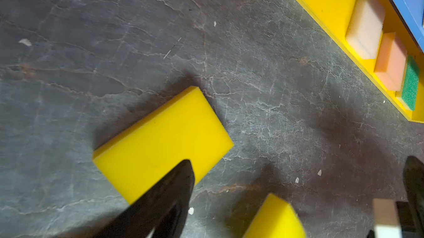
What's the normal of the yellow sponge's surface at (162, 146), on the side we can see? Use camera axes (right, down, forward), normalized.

[0.36, 0.14, -0.92]

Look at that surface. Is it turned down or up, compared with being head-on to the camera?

down

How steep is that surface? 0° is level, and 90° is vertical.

1°

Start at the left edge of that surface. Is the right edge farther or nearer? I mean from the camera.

farther

